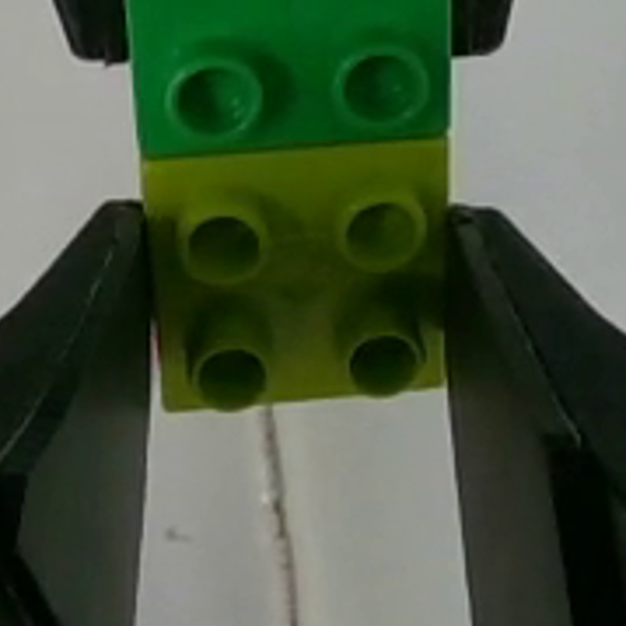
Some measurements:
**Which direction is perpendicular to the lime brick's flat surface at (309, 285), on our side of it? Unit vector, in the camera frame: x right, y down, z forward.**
x=0.08, y=0.53, z=-0.85

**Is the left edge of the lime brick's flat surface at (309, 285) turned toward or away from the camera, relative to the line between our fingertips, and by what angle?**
toward by 4 deg

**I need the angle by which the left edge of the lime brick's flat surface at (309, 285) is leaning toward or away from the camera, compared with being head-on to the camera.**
toward by 5 deg

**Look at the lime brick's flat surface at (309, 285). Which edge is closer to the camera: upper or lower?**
upper

